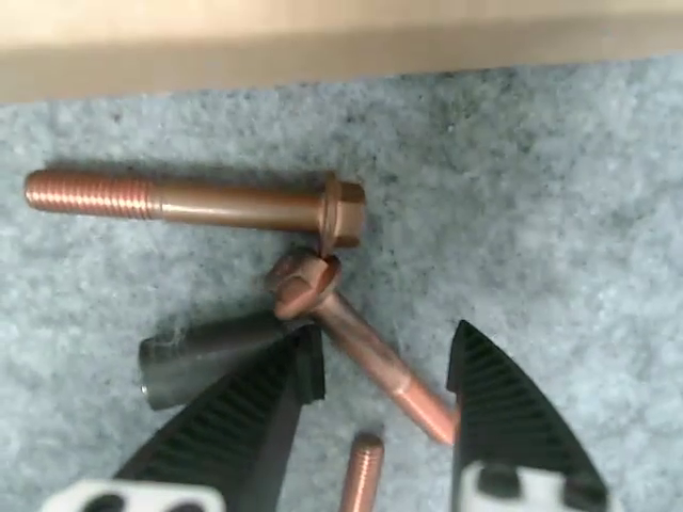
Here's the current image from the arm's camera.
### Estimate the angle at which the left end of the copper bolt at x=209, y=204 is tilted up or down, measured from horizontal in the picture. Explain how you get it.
Ends: left x=24, y=187; right x=363, y=219
Result: 5° up.

